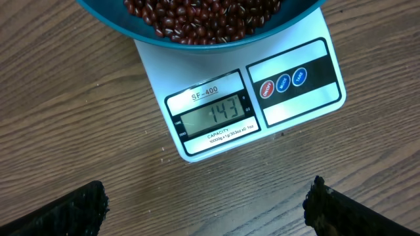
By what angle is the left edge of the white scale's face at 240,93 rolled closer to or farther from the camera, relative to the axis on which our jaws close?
0°

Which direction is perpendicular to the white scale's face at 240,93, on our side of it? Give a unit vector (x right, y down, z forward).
[-0.01, 0.13, -0.99]

